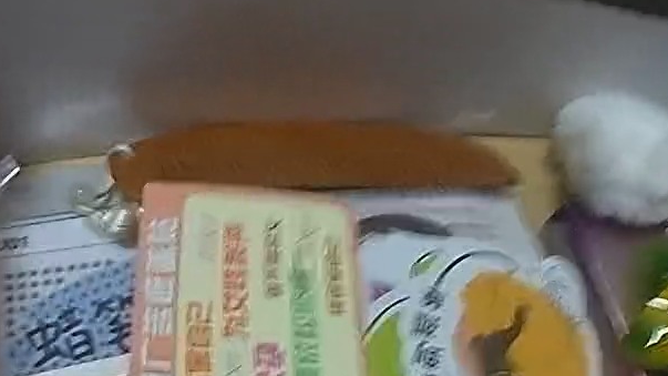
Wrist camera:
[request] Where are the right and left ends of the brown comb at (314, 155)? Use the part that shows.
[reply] (517, 169) and (111, 154)
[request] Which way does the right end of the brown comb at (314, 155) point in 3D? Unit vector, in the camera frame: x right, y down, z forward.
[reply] (0.96, 0.03, 0.27)
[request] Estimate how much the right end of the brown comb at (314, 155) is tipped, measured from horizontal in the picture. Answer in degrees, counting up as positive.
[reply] -2
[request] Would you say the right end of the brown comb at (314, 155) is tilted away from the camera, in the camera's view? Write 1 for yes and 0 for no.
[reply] 1
